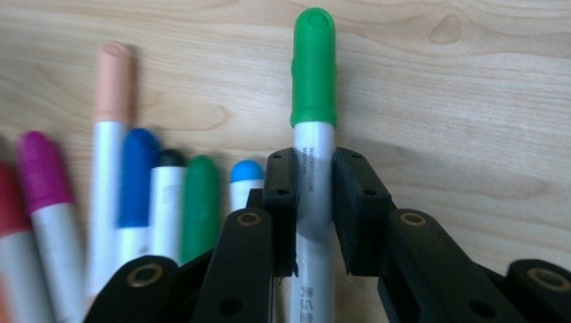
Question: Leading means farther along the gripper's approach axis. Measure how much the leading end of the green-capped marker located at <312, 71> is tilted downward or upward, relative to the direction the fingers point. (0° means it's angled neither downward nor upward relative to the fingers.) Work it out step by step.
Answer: Ends: upper <313, 8>; lower <312, 127>
Axis, lower to upper (right, down, forward): x=0.02, y=-1.00, z=0.06
Fingers: x=-0.01, y=-0.31, z=0.95
Result: Up by 69 degrees

